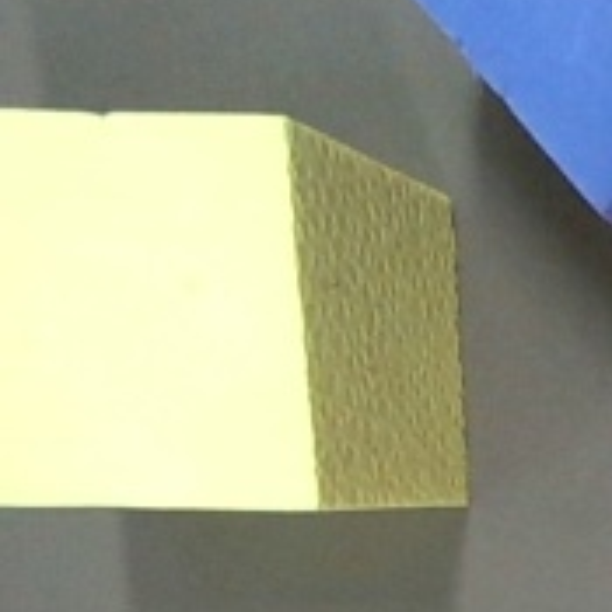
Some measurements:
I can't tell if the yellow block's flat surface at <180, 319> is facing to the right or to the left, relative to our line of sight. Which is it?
To the left

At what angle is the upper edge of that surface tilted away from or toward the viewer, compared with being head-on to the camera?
Away from the viewer by 5°

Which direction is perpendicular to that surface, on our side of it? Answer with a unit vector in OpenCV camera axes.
[-0.44, -0.10, -0.89]

